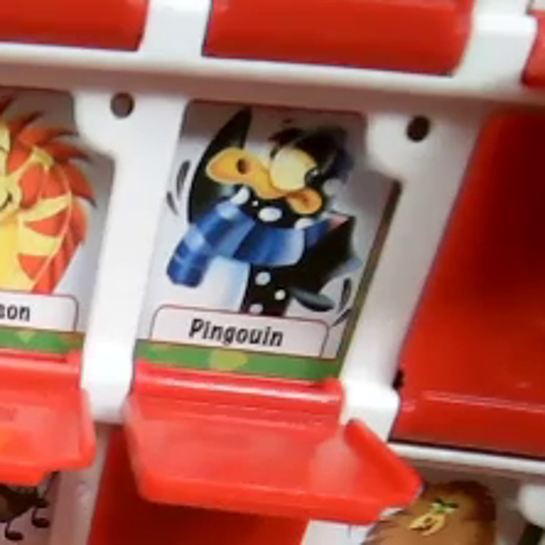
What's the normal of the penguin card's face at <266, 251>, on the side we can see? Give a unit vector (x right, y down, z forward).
[0.19, 0.24, -0.95]
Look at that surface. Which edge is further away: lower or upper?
the lower edge
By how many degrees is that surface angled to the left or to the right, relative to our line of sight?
11° to the right
